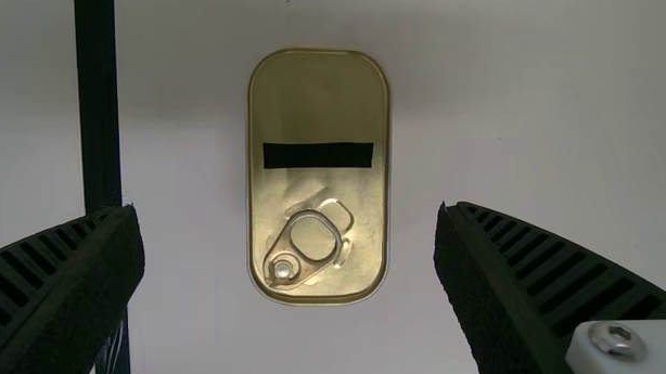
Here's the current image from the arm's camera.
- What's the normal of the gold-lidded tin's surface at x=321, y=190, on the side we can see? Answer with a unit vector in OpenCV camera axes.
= x=0.06, y=0.09, z=-0.99
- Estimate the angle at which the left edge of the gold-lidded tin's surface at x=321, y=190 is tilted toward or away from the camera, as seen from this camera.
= 2 degrees toward the camera
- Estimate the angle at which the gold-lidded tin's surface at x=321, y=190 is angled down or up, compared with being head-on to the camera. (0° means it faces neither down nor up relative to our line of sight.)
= 5 degrees down
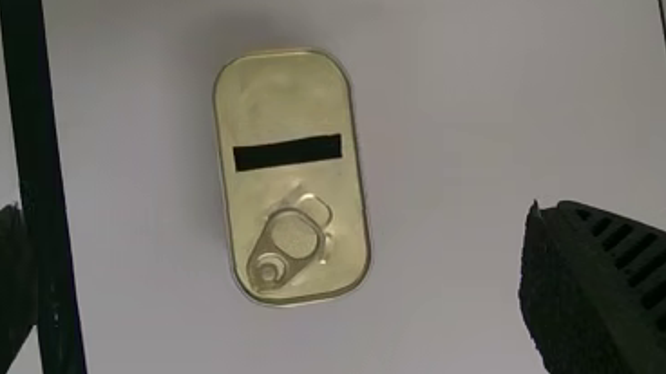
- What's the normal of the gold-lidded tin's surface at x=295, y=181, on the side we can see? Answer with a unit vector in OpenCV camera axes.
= x=0.13, y=-0.06, z=-0.99
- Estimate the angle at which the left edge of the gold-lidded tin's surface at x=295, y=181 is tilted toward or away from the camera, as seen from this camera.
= 4 degrees toward the camera
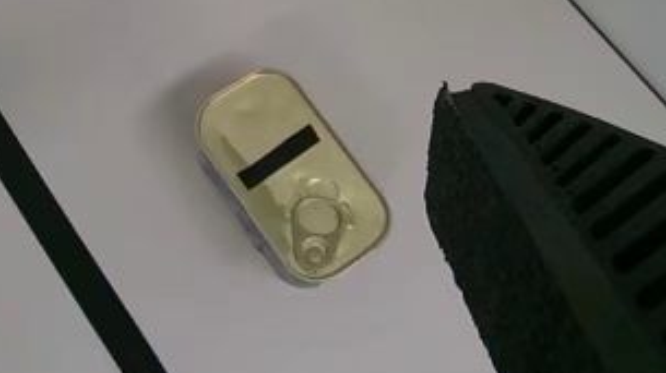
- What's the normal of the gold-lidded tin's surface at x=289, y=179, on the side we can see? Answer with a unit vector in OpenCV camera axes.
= x=0.15, y=-0.22, z=-0.96
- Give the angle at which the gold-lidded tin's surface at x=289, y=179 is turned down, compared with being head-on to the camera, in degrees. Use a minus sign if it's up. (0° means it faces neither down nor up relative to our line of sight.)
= -13
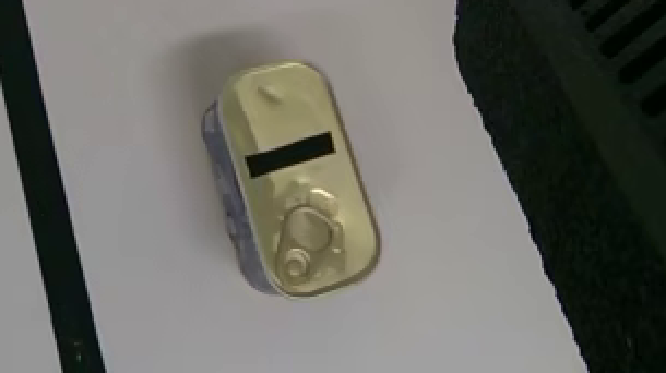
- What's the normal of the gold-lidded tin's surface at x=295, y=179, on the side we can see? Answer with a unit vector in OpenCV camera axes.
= x=0.34, y=-0.12, z=-0.93
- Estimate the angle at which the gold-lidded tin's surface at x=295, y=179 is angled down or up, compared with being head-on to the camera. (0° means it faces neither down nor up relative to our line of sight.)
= 7 degrees up
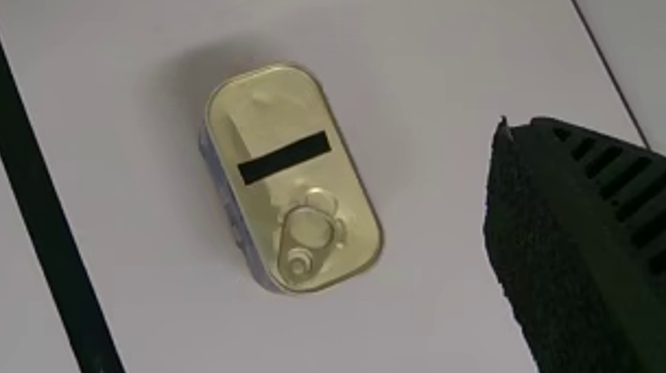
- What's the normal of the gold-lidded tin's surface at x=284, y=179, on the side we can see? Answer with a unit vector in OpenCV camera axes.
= x=0.24, y=-0.15, z=-0.96
